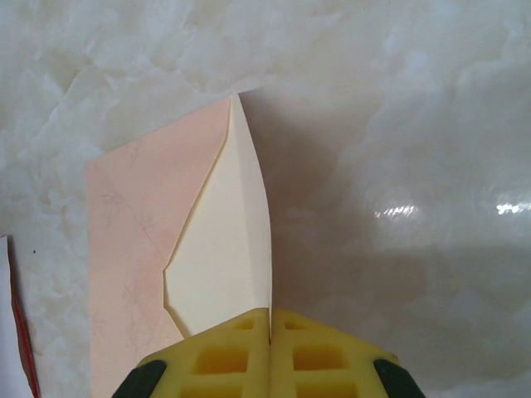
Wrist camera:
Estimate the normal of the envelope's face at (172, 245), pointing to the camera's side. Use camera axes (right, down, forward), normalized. [-0.49, 0.01, -0.87]
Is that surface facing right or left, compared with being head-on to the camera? left
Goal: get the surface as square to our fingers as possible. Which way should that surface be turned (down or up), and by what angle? turn it 25° down
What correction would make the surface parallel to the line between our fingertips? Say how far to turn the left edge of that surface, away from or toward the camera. turn it 29° toward the camera
